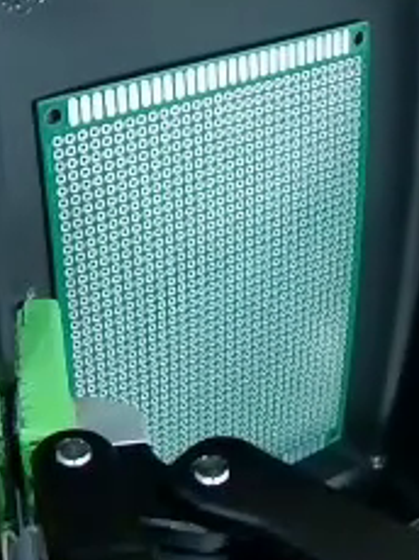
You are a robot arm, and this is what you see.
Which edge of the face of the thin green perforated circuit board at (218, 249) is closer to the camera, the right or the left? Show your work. Normal (right, down, forward): x=0.54, y=0.43, z=-0.72
Result: the left edge
